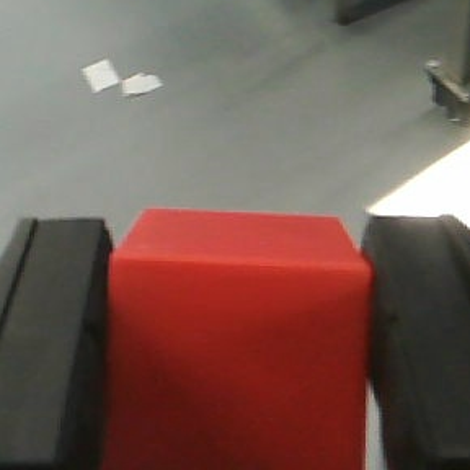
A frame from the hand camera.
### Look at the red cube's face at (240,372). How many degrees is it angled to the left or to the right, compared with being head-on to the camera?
0°

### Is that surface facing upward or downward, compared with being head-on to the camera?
down

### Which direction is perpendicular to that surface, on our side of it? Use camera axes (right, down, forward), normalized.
x=0.00, y=0.43, z=-0.90

